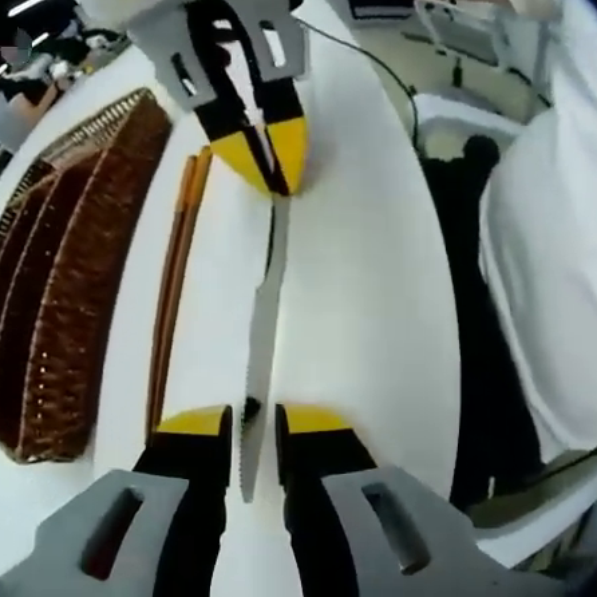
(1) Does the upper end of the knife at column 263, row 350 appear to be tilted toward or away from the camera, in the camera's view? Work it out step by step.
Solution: Ends: upper column 281, row 197; lower column 239, row 501
Axis, lower to upper (right, down, forward): [0.08, -0.94, 0.35]
Result: away from the camera
